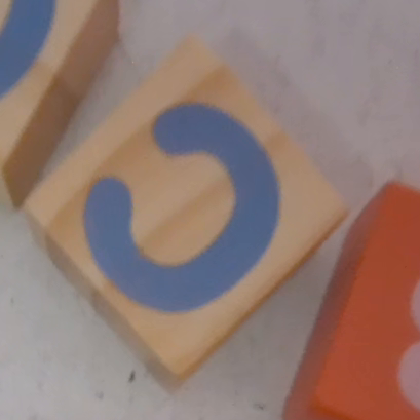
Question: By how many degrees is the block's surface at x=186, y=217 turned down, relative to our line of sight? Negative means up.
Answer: -22

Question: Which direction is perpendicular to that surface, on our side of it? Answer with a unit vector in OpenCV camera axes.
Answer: (0.10, -0.37, -0.92)

